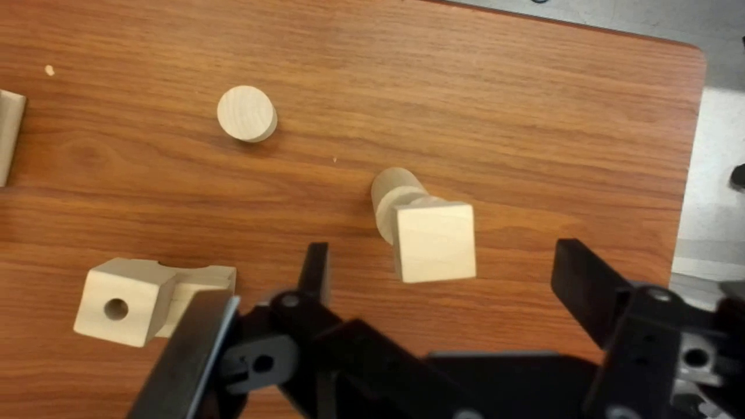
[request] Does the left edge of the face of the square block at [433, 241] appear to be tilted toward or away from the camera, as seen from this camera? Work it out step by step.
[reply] Normal (right, down, forward): [0.08, 0.14, -0.99]
Result: Toward
